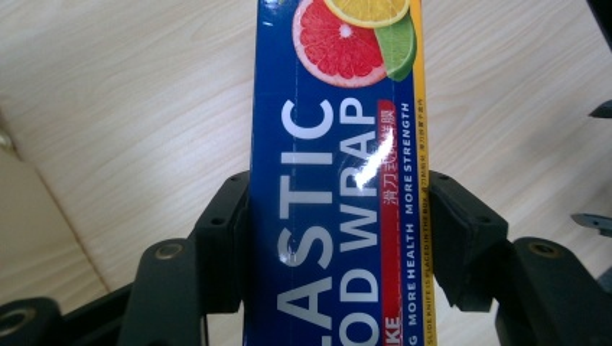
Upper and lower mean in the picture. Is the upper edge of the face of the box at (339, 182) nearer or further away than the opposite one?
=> further away
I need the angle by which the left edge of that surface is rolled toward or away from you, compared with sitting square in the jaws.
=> 1 deg toward me
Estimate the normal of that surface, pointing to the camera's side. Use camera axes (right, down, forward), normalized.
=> x=0.03, y=-0.17, z=-0.99
